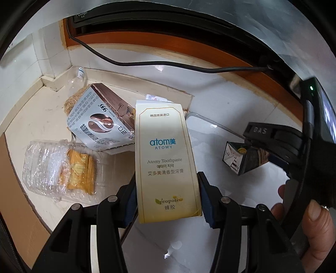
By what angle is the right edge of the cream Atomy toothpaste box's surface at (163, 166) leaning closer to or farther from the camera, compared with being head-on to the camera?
3° farther
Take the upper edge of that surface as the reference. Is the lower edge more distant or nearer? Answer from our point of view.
nearer
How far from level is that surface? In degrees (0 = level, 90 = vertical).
7°
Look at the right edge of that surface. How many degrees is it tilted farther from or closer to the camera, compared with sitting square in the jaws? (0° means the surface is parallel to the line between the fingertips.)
4° farther
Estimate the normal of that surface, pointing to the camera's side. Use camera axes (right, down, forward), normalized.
(0.09, -0.46, -0.88)
